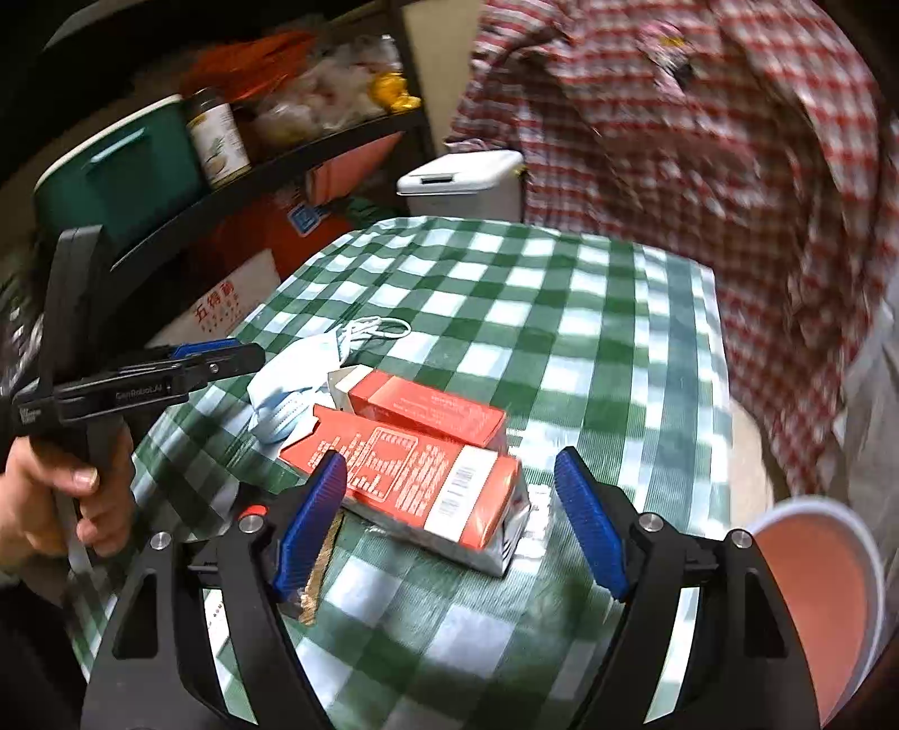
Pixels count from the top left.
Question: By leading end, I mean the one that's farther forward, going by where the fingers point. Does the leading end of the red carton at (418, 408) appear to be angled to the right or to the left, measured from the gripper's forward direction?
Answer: to the left

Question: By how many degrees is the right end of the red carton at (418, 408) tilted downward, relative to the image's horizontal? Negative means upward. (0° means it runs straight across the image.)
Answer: 17

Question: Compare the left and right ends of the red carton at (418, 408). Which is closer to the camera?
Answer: the right end

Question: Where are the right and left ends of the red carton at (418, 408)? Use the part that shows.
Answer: (511, 435) and (327, 378)

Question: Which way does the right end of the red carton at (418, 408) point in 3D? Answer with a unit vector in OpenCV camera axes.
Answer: [0.85, 0.19, -0.49]

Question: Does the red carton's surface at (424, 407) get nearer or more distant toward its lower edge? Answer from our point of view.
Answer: nearer

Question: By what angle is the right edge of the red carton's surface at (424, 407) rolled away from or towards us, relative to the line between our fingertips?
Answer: 9 deg towards us

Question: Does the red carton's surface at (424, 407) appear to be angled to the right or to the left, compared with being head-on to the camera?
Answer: to the left

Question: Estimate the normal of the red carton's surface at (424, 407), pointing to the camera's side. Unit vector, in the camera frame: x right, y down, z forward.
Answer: [-0.16, -0.77, -0.62]

